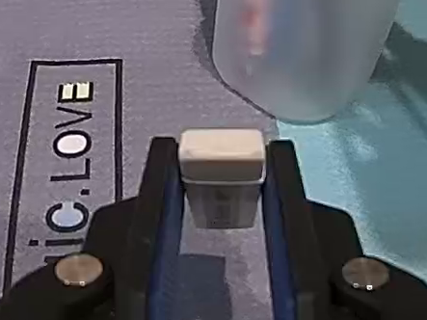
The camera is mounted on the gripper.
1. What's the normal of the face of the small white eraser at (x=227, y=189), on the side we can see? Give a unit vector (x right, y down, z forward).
[-0.04, 0.79, -0.61]
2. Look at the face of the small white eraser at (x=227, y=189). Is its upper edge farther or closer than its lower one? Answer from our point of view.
closer
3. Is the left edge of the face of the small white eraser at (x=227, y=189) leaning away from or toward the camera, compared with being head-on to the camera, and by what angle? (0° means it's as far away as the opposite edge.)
away by 2 degrees
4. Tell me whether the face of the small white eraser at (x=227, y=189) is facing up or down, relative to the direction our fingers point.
down
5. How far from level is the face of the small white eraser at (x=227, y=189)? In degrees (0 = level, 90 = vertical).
88 degrees
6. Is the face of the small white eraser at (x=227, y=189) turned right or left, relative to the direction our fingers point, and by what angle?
left by 2 degrees
